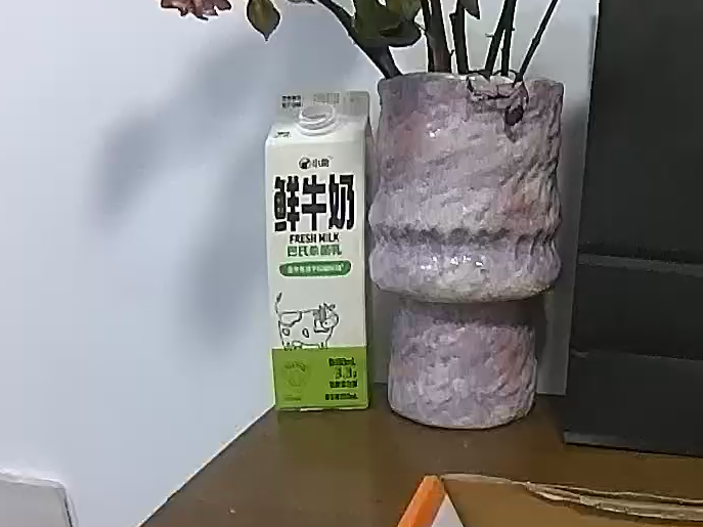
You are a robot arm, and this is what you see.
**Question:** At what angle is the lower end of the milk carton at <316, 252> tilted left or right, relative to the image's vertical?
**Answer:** 3 degrees right.

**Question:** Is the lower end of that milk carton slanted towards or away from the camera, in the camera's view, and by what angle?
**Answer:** 8 degrees away.

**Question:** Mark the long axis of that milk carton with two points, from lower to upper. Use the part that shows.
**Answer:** <329, 412> and <312, 92>

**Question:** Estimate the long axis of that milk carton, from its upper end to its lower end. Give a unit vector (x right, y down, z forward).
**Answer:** (0.07, 0.99, 0.14)

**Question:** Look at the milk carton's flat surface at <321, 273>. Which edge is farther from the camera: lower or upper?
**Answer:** Lower.

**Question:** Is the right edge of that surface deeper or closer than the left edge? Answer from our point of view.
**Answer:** Closer.

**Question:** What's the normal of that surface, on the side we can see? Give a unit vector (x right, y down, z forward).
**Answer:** (-0.12, 0.16, -0.98)

